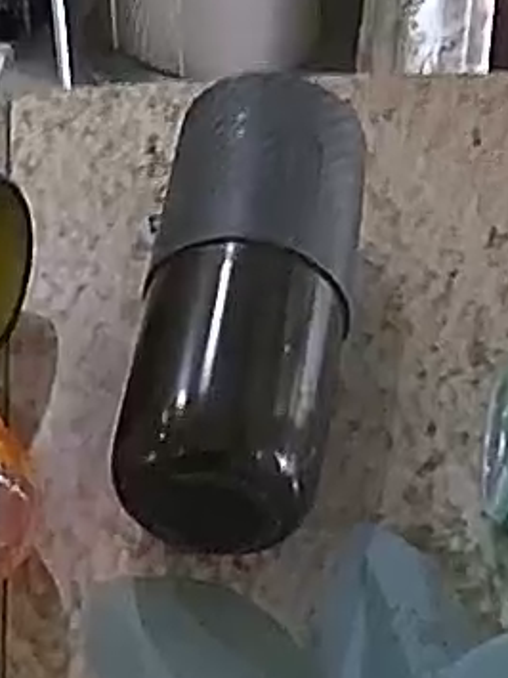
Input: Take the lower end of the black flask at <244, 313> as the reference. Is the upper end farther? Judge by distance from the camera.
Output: Yes.
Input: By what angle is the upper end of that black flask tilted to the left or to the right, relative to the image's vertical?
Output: 10 degrees right.
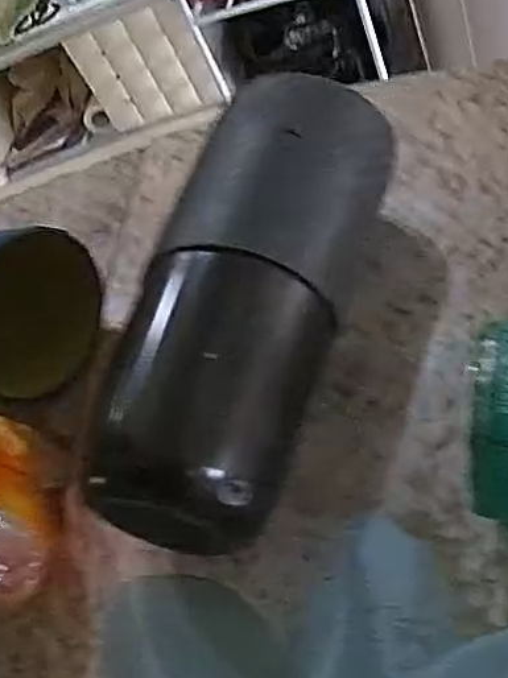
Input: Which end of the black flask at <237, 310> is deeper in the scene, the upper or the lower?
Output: Upper.
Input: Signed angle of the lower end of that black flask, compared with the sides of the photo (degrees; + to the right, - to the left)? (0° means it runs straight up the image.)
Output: -20
